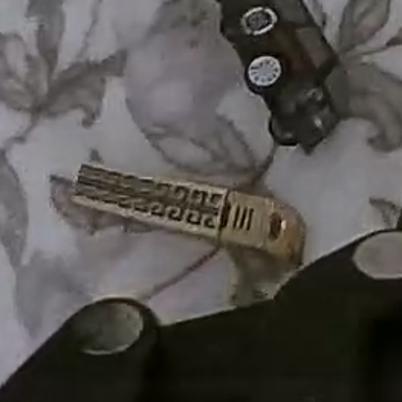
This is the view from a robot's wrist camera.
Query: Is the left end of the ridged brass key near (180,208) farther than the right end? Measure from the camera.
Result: Yep.
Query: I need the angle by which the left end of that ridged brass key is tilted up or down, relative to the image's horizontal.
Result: Up by 13 degrees.
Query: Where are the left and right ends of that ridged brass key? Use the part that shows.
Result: (55,177) and (307,234)
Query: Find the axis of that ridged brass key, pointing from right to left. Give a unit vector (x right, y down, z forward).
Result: (-0.78, -0.14, 0.61)
